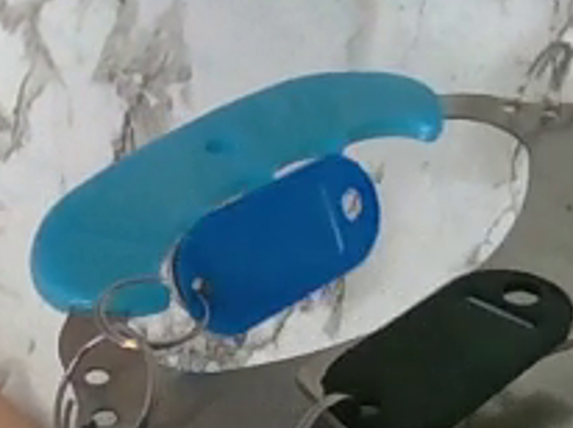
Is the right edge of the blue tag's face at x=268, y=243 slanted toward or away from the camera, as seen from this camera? away from the camera
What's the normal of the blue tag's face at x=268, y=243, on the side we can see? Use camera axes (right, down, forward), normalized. (0.58, -0.20, -0.79)
